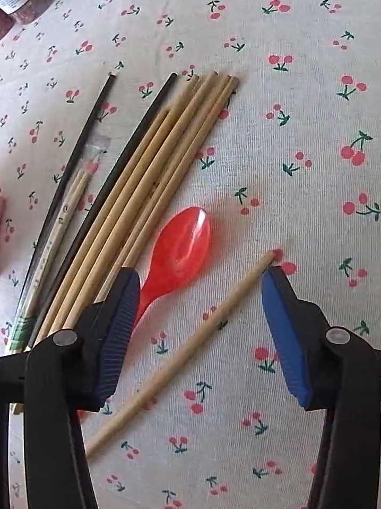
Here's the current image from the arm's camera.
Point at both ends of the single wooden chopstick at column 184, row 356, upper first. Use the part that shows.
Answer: column 276, row 247 and column 84, row 455
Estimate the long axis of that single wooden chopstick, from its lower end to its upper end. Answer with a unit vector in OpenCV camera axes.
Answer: [0.61, -0.78, -0.17]
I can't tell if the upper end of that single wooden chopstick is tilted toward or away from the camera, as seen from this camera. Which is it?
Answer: Toward.
